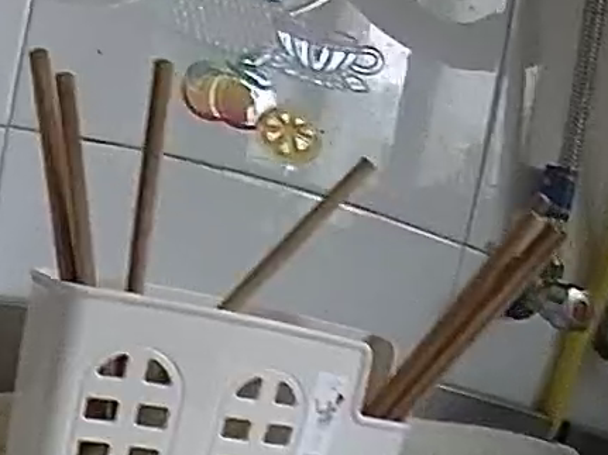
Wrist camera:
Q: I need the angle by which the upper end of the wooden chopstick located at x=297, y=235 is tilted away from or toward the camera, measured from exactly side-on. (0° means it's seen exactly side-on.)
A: away by 3°
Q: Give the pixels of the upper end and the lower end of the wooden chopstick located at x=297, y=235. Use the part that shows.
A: x=371, y=162 and x=224, y=310
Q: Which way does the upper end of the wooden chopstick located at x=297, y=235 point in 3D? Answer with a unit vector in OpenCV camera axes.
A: x=0.69, y=-0.72, z=0.06
